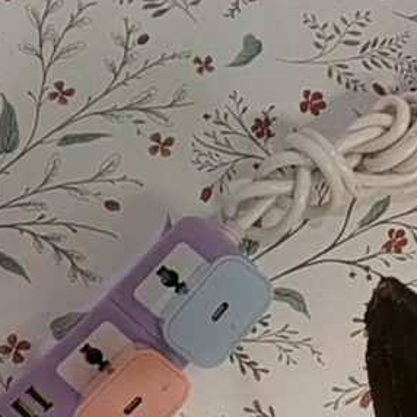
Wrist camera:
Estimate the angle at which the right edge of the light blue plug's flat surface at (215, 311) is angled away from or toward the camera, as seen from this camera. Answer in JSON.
{"direction": "away", "degrees": 10}
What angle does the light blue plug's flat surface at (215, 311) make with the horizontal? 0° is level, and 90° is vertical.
1°
